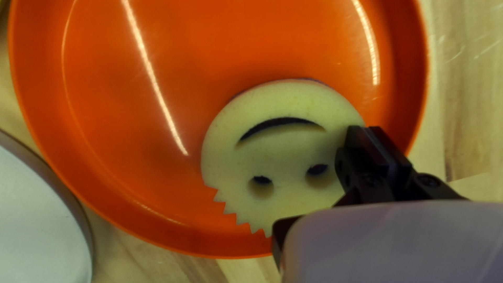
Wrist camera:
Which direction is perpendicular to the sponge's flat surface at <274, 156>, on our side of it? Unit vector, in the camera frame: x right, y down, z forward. x=-0.04, y=0.42, z=-0.91
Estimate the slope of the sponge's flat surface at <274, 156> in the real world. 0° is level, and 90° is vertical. 3°
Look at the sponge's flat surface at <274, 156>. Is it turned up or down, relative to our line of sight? down
